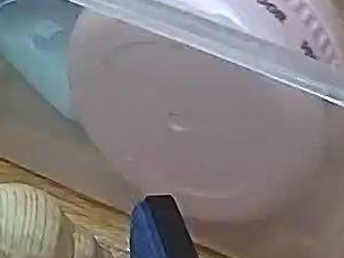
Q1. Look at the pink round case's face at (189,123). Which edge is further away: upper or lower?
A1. The lower edge.

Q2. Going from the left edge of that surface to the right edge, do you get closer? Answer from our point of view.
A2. Yep.

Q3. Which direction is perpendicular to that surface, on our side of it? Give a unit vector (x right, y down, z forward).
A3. (-0.44, 0.75, -0.50)

